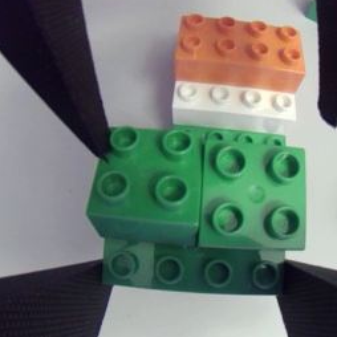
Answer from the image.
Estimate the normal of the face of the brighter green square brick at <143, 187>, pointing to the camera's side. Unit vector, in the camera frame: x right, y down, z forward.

x=-0.07, y=-0.45, z=-0.89

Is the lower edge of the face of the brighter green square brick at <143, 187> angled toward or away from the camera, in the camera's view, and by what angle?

24 degrees toward.

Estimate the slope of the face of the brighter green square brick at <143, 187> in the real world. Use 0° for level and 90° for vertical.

8 degrees.

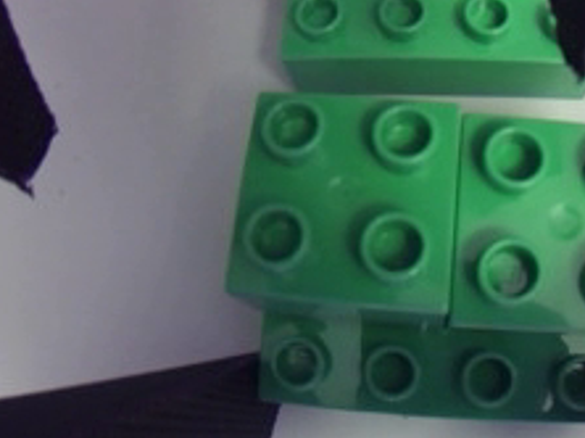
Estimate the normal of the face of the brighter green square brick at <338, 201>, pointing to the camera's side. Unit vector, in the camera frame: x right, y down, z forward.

x=-0.28, y=-0.27, z=-0.92

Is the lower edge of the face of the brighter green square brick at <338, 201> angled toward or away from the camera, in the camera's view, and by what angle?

18 degrees toward.

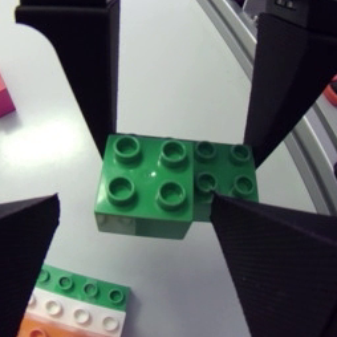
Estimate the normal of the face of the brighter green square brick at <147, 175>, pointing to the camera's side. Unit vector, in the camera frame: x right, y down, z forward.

x=0.14, y=-0.48, z=-0.87

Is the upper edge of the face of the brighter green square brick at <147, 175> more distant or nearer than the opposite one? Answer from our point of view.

More distant.

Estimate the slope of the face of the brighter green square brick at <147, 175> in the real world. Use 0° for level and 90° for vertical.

5 degrees.

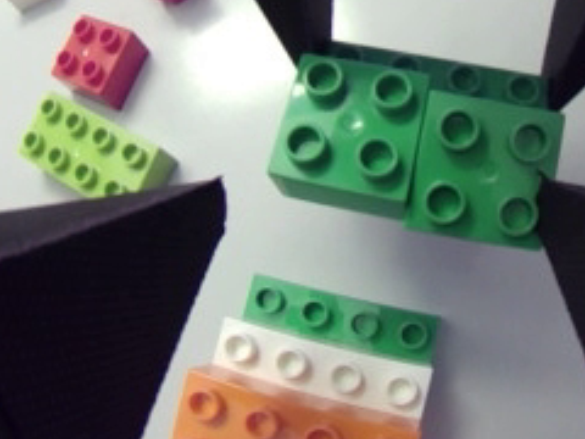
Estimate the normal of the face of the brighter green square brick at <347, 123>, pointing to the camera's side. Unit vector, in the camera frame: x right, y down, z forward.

x=-0.17, y=-0.19, z=-0.97

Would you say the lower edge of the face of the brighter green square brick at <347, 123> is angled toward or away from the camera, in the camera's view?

Toward.

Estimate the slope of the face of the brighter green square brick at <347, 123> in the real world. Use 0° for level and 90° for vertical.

2 degrees.

